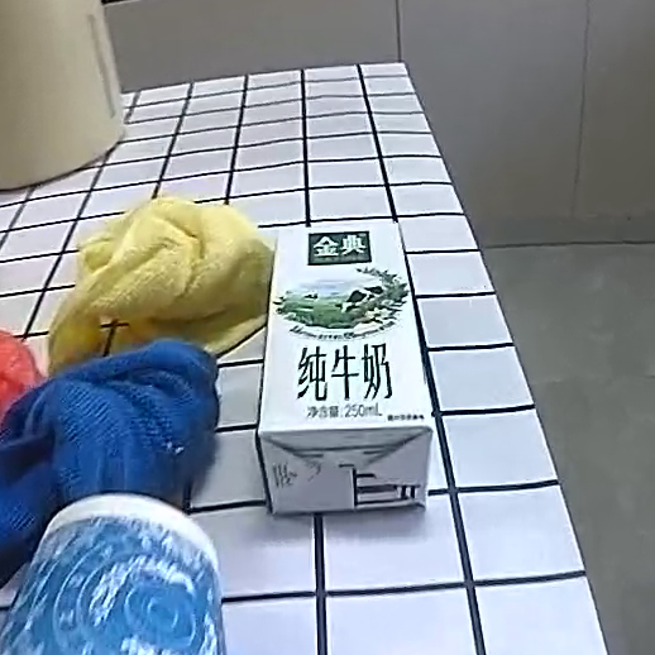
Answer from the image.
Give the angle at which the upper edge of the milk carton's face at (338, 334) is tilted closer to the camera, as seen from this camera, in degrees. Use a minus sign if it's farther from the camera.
-55
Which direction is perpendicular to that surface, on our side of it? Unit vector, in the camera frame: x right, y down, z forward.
(-0.05, -0.82, -0.56)
